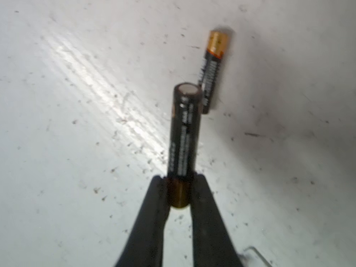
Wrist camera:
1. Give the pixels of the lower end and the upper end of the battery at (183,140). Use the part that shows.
(177,207) and (189,82)
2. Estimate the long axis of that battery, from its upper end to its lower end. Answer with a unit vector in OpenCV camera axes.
x=-0.08, y=0.83, z=0.55
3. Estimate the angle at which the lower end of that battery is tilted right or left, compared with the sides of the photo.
6° left.
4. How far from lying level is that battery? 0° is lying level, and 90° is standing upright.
12°.
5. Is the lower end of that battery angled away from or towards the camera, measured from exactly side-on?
Away from the camera.
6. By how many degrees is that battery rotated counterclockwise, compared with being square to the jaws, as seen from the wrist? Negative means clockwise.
-5
